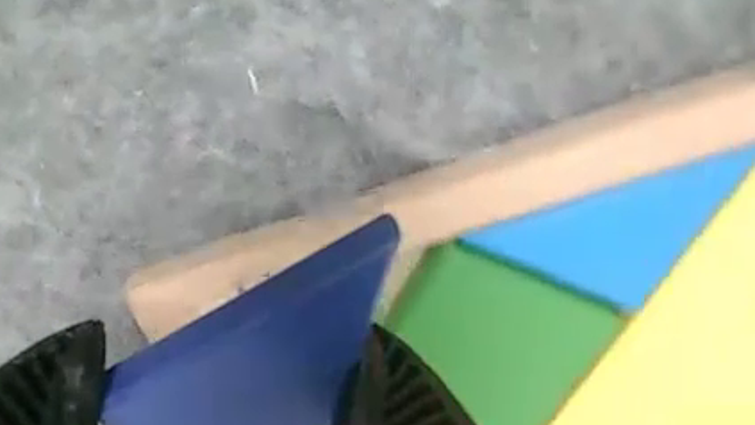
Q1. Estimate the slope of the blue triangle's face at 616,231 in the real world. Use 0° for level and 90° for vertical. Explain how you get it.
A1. Normal (right, down, forward): [0.12, 0.39, -0.91]
Up: [0.18, 0.48, -0.86]
Result: 7°

